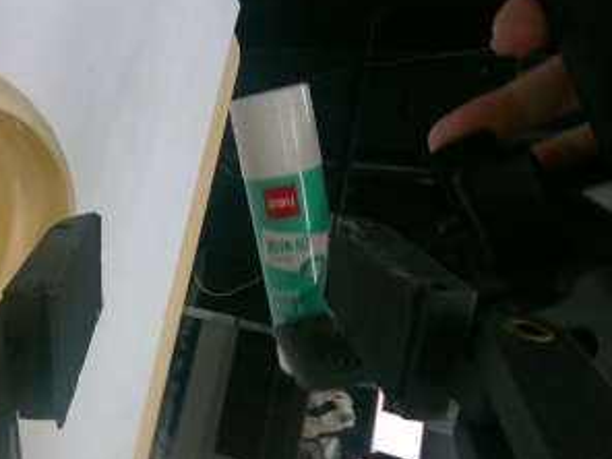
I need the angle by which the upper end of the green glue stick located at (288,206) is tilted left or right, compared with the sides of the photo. left by 7 degrees
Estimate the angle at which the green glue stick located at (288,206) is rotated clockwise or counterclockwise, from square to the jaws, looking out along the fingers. counterclockwise by 10 degrees
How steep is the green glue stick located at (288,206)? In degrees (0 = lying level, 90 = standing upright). 12 degrees
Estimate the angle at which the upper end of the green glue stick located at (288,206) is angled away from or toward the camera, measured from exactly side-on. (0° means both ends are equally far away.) toward by 9 degrees
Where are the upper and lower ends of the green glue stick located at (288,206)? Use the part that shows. (273,89) and (302,323)
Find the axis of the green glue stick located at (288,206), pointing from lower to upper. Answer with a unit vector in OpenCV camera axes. x=-0.11, y=-0.97, z=-0.20
